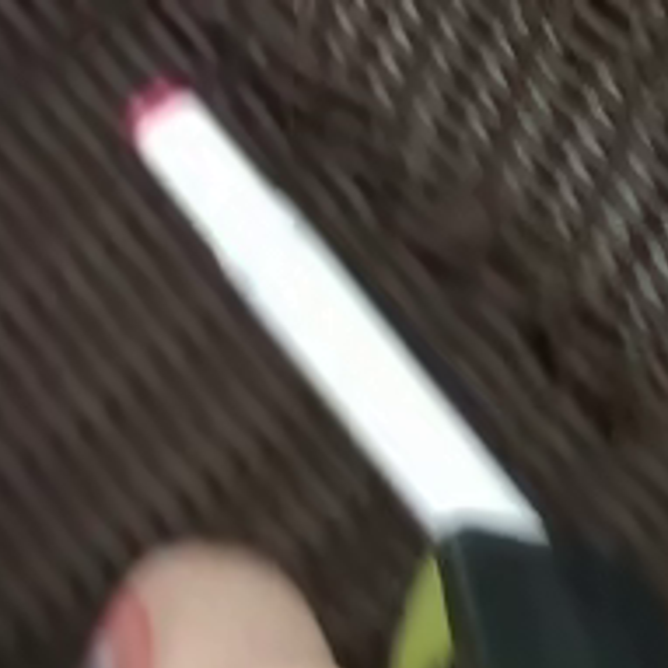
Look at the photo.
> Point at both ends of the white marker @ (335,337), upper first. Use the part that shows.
(142,94) and (511,559)
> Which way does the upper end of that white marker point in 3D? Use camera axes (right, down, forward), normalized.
(-0.52, -0.65, 0.55)
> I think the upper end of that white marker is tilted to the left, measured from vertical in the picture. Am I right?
Yes.
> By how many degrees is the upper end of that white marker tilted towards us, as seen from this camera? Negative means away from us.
-34
